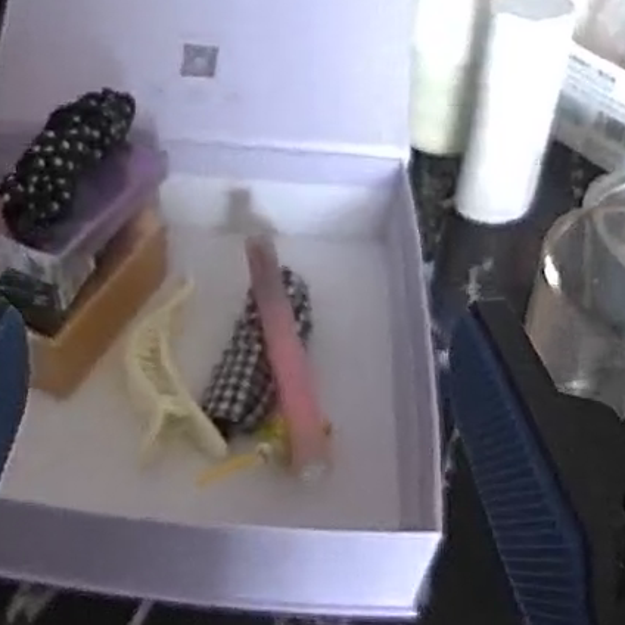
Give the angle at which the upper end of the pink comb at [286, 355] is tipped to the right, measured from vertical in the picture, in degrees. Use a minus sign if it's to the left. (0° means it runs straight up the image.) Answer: -15
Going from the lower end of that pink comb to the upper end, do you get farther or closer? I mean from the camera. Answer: farther
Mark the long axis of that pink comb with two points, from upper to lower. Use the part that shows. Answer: [254, 235] and [318, 474]
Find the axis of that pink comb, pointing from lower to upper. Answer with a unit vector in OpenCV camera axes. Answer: [-0.22, -0.71, 0.66]
